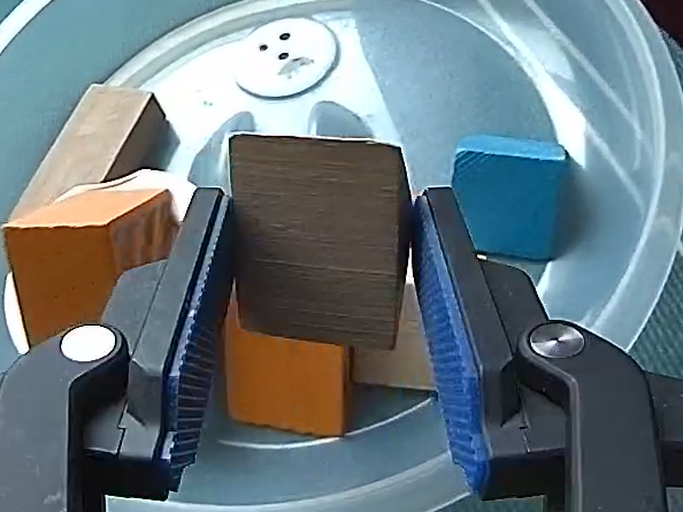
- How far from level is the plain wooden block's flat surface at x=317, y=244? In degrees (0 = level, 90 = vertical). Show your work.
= Normal (right, down, forward): x=-0.32, y=0.36, z=-0.88
Up: x=-0.17, y=-0.45, z=-0.88
Result: 49°
